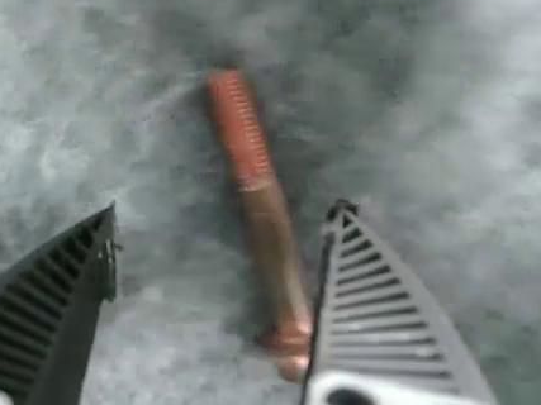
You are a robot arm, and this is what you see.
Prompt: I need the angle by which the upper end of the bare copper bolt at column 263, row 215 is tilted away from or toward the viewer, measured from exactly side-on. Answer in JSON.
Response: {"direction": "toward", "degrees": 10}

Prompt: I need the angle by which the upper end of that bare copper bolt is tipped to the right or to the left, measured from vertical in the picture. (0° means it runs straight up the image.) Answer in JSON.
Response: {"direction": "left", "degrees": 15}

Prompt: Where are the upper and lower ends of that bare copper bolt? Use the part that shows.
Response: column 225, row 67 and column 306, row 378

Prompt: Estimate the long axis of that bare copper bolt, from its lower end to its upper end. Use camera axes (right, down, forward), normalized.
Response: (-0.23, -0.96, -0.15)

